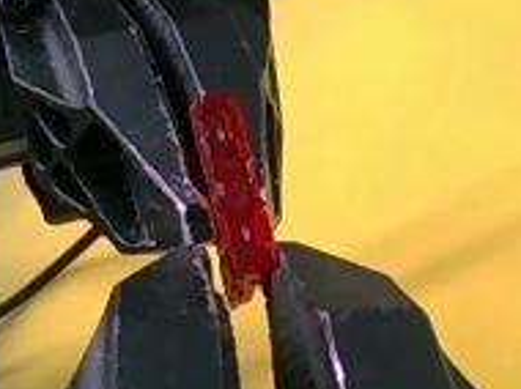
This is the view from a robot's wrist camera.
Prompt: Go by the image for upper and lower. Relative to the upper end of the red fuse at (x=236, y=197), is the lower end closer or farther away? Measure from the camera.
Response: closer

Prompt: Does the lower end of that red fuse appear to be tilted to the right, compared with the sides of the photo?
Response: yes

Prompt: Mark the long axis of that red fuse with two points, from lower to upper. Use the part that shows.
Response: (x=256, y=302) and (x=215, y=93)

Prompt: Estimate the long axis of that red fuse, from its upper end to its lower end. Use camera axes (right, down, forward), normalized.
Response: x=0.17, y=0.81, z=-0.56

